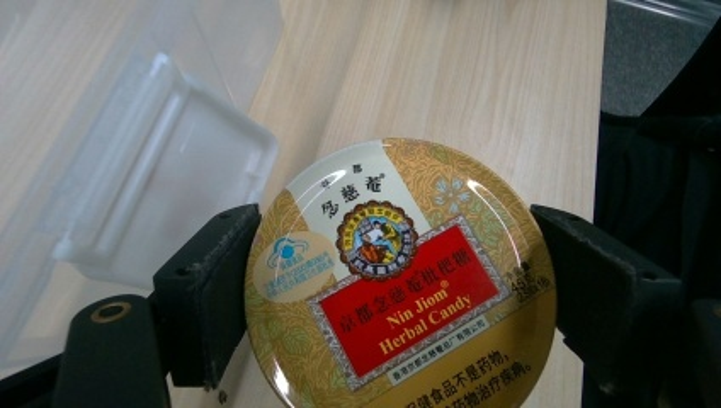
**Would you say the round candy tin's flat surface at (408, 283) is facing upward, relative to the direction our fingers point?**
yep

